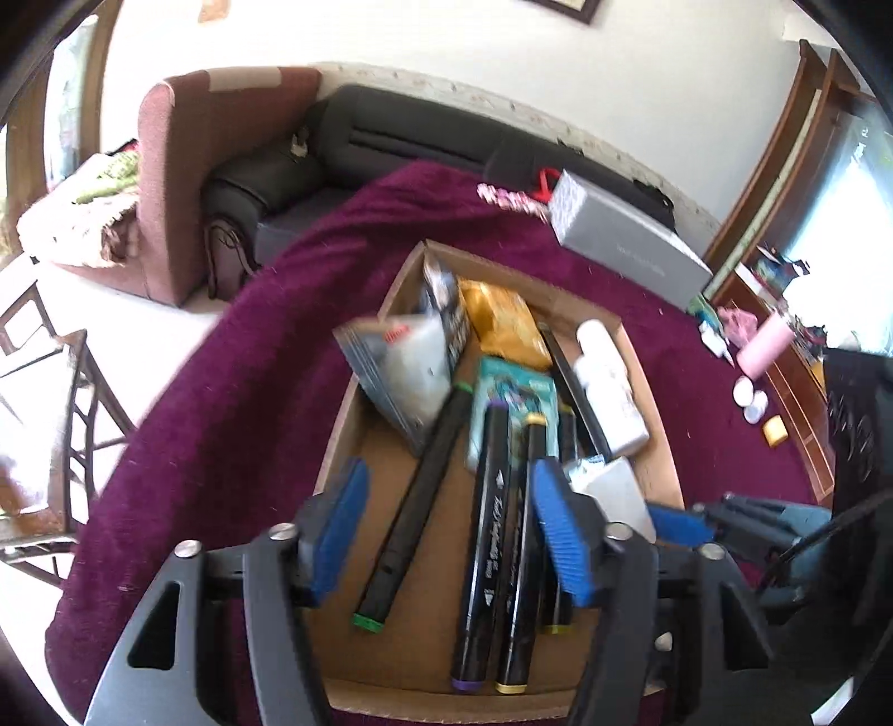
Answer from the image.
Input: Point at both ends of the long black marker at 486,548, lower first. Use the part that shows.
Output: 465,691 and 499,401
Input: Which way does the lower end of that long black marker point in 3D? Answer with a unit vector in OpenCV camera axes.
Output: (-0.14, 0.77, -0.62)
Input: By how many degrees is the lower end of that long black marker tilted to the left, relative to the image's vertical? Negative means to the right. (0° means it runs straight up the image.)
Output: 7
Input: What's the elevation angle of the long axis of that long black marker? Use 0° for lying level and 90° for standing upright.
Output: 7 degrees
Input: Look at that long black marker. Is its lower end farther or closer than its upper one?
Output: closer
